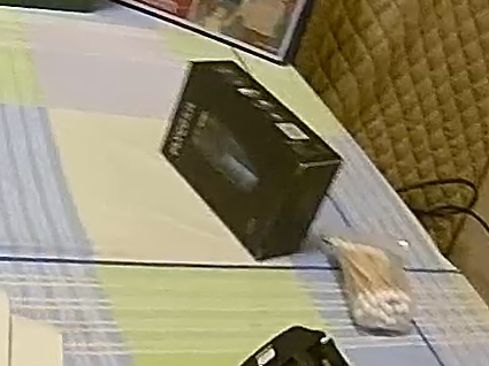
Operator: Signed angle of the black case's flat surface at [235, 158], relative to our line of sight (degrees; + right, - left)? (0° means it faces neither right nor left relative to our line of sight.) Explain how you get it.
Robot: Normal (right, down, forward): [-0.72, 0.08, -0.69]
Result: -47
